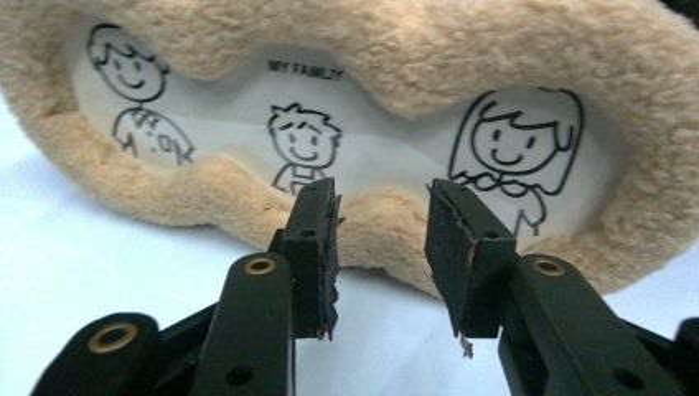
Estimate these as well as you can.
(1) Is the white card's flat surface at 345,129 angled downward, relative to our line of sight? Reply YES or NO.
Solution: YES
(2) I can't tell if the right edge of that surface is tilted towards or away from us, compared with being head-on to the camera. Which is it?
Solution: Towards.
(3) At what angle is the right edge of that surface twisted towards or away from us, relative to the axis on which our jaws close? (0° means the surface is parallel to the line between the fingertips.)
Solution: 15 deg towards.
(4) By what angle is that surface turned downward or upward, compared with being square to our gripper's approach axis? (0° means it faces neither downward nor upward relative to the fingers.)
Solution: 14 deg down.
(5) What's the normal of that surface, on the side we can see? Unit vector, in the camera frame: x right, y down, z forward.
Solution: (-0.26, 0.51, -0.82)
